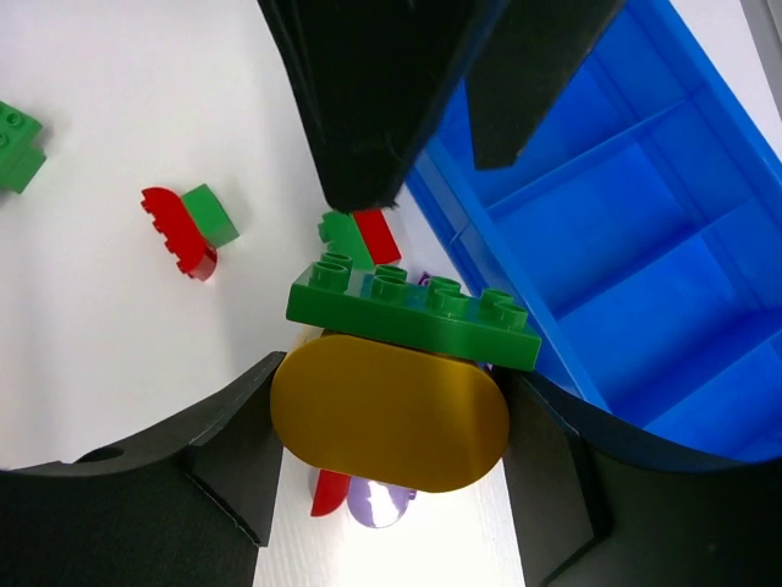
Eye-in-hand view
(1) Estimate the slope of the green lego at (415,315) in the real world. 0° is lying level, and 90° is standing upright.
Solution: 1°
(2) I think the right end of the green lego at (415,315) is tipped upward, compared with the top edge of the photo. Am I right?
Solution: nope
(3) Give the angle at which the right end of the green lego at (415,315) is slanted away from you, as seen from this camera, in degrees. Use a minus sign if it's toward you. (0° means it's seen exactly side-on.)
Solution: 5
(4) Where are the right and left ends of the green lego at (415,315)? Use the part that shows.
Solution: (540,345) and (291,285)
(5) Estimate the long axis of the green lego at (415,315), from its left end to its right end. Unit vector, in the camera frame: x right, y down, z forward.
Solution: [0.97, 0.23, 0.02]
